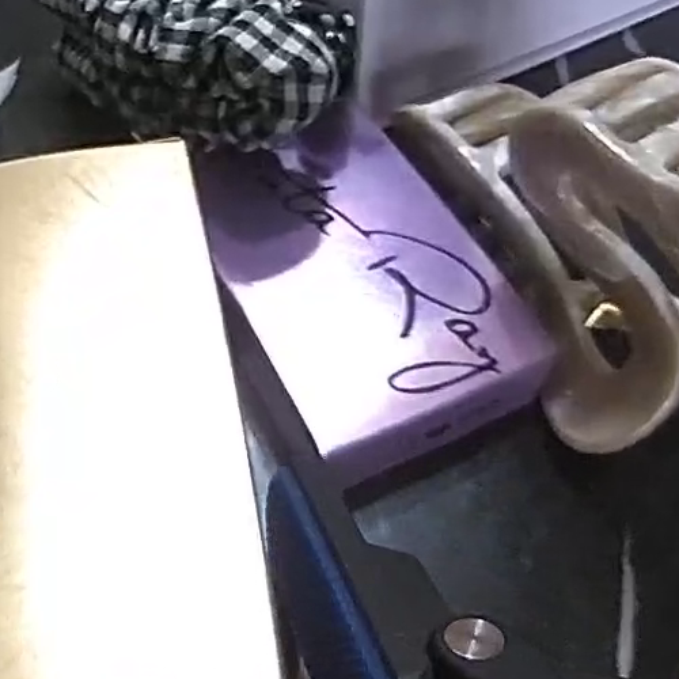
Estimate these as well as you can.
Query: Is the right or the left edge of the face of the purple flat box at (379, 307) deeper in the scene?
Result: Right
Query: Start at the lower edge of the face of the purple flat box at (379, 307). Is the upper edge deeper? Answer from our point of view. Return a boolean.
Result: True
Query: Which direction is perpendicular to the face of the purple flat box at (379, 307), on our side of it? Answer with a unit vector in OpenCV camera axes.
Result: [0.11, -0.58, -0.81]
